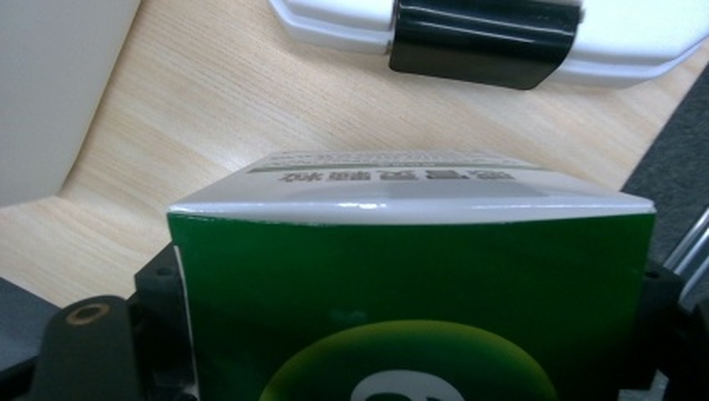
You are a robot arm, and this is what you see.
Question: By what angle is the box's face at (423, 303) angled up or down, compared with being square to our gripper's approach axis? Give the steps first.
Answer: Normal (right, down, forward): x=0.01, y=0.26, z=-0.96
Fingers: x=-0.01, y=-0.31, z=0.95
Result: 3 deg up

